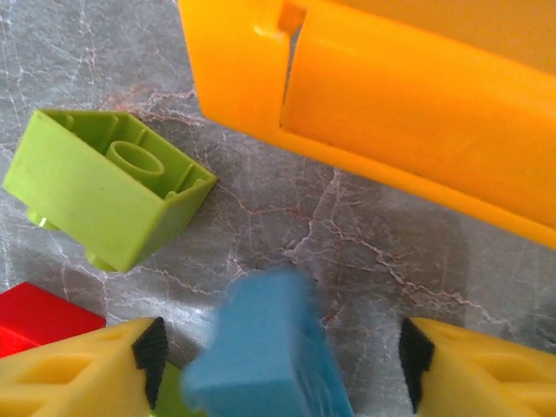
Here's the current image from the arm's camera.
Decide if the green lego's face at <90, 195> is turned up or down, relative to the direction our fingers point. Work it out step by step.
Normal (right, down, forward): [-0.16, 0.25, -0.96]
Fingers: [0.01, -0.44, 0.90]
Result: up
